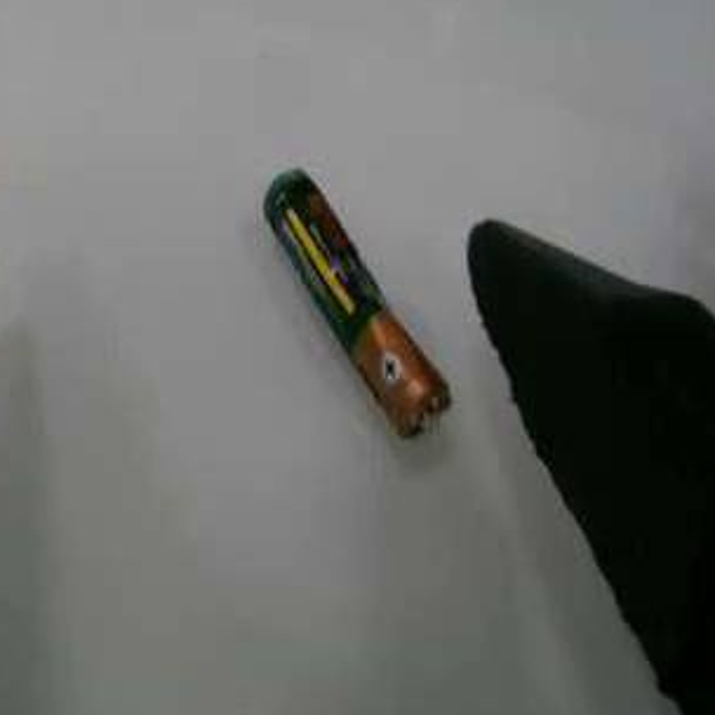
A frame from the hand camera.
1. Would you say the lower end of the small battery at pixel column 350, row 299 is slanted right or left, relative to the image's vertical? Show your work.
Ends: lower column 426, row 426; upper column 277, row 179
Result: right
